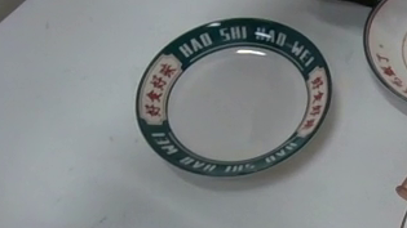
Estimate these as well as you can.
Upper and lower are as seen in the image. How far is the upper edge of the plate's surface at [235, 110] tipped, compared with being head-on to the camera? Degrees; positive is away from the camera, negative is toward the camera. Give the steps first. Normal (right, down, forward): x=-0.30, y=-0.58, z=-0.76
Result: 37
